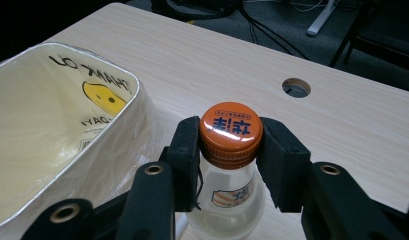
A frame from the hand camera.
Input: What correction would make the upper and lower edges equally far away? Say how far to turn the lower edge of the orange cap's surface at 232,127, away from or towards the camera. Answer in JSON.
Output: {"turn": "away", "degrees": 42}
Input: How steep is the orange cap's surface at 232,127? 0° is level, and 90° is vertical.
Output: 8°.
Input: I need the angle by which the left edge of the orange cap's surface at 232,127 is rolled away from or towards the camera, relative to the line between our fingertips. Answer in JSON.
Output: {"direction": "away", "degrees": 1}
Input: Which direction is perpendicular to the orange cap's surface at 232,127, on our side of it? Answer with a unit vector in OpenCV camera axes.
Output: [-0.02, -0.70, -0.72]
